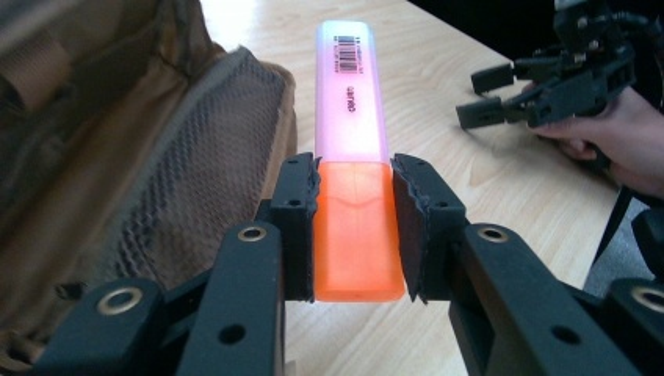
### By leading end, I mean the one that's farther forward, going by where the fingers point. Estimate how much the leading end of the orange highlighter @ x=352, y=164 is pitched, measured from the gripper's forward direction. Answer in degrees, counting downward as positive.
-41

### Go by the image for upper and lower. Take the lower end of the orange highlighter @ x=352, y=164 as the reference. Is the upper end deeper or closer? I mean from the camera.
Deeper.

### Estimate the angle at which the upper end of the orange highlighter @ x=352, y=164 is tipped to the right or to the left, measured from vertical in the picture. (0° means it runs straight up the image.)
To the left by 3°.

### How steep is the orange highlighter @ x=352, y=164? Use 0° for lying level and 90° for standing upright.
10°.

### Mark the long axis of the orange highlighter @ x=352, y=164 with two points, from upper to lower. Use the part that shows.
x=344, y=19 and x=360, y=301

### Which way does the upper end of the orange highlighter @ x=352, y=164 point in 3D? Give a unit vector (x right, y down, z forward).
(-0.02, -0.86, 0.52)

